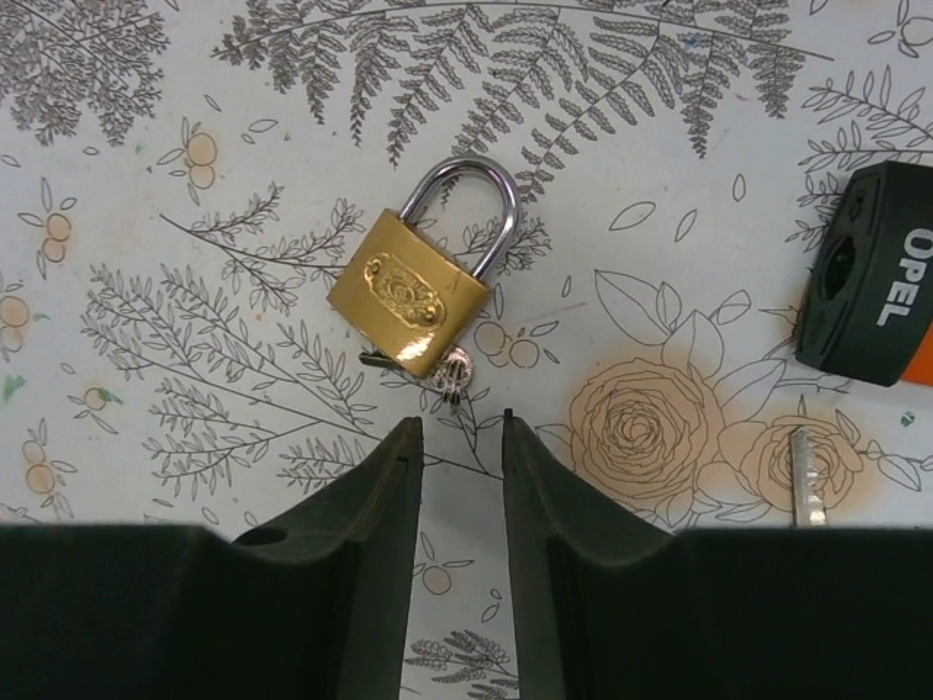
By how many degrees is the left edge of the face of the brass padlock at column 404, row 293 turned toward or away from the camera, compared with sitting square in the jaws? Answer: 11 degrees away.
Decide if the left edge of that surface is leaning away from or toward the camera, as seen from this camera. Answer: Away.
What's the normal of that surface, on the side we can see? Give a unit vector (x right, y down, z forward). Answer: x=-0.20, y=0.12, z=-0.97
